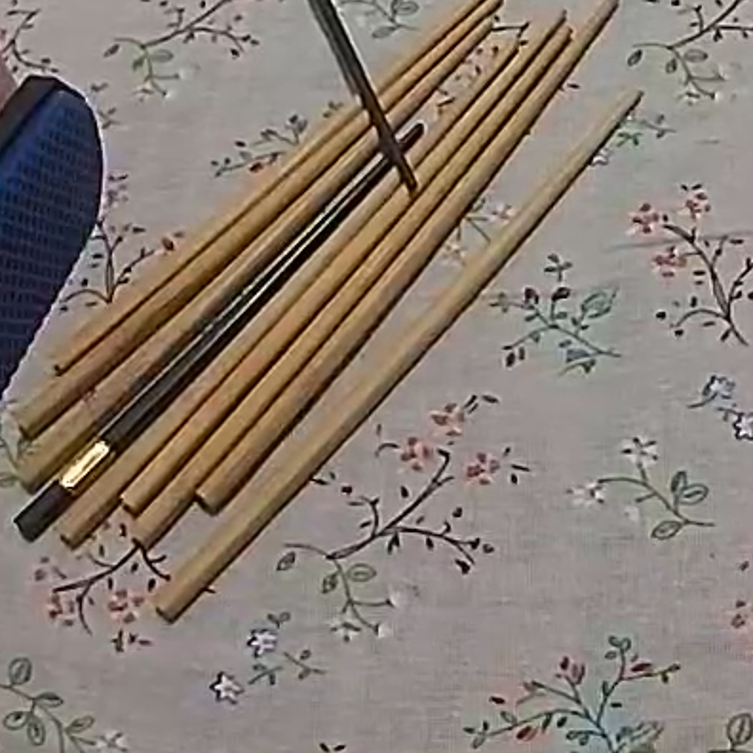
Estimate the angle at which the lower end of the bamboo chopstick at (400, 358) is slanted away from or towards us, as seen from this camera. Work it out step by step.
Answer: Ends: lower (154, 608); upper (637, 90)
Axis, upper to lower (right, down, forward): x=-0.65, y=0.73, z=-0.20
Result: Towards us by 14°
